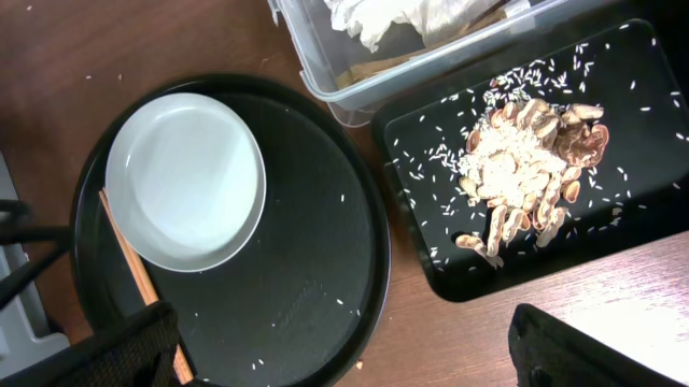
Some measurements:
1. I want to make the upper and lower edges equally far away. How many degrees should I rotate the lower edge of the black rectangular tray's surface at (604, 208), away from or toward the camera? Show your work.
Normal (right, down, forward): x=-0.17, y=0.02, z=-0.99
Result: turn it toward the camera by 3°
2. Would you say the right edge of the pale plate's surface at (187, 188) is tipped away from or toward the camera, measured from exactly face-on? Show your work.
Normal (right, down, forward): x=-0.18, y=0.04, z=-0.98
Result: toward the camera
